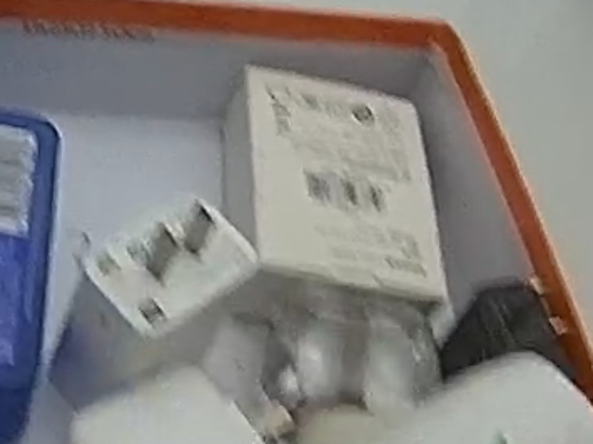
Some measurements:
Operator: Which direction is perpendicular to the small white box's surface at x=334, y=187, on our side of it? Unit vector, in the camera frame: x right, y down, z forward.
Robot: [0.35, -0.59, -0.72]
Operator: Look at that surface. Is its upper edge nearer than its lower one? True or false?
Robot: False.
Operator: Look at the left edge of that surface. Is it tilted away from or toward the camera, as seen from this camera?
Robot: Toward the camera.
